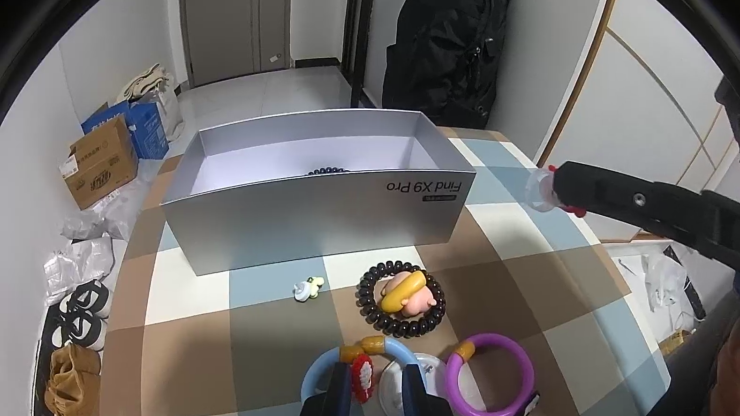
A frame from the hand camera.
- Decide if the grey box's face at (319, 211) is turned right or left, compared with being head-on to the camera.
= Right.
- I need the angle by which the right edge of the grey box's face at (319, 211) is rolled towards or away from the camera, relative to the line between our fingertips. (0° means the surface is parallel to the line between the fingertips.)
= 13 degrees away from the camera.
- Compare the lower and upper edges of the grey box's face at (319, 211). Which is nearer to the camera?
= The upper edge.
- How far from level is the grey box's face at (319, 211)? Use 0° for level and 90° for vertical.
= 90 degrees.
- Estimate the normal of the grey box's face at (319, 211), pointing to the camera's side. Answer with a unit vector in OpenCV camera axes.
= x=0.22, y=0.64, z=-0.74
